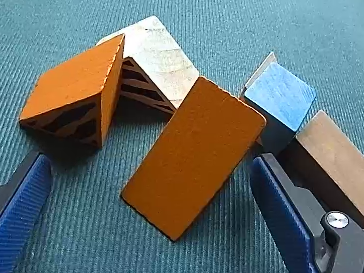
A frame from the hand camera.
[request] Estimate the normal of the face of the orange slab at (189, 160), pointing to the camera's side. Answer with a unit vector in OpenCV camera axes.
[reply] x=-0.30, y=0.11, z=-0.95
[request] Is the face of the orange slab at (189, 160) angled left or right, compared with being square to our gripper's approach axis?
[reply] left
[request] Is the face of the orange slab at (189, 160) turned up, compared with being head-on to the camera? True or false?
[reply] false
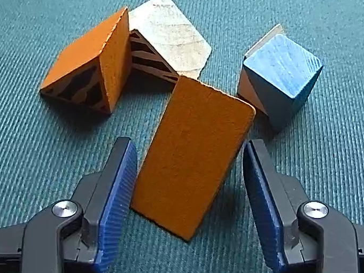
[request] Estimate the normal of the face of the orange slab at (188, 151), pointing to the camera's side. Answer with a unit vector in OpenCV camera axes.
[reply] x=-0.42, y=0.24, z=-0.88
